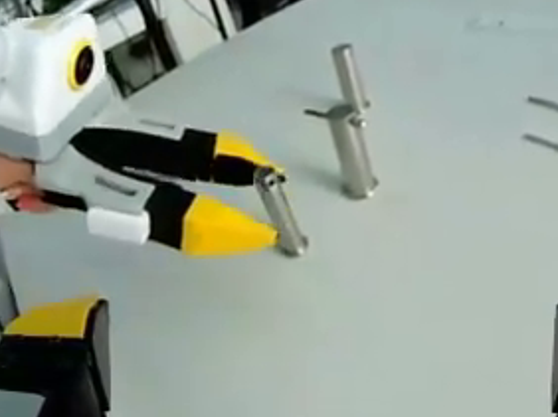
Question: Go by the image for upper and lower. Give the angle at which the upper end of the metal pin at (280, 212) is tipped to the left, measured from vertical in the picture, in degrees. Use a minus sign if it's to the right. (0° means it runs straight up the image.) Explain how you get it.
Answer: Ends: upper (263, 167); lower (297, 256)
Result: 21

